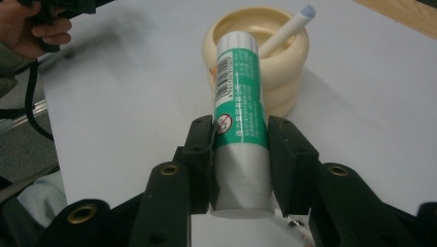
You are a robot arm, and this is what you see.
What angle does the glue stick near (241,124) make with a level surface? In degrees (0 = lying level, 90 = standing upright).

2 degrees

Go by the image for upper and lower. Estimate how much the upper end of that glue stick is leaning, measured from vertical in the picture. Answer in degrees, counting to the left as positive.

2

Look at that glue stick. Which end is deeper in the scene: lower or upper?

the upper end

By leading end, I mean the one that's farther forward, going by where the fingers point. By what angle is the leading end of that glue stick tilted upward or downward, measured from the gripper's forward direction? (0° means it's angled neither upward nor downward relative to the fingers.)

43 degrees upward

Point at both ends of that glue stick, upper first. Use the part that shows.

(238,31) and (245,217)

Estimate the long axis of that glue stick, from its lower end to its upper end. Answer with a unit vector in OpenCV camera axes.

[0.02, -0.87, 0.49]

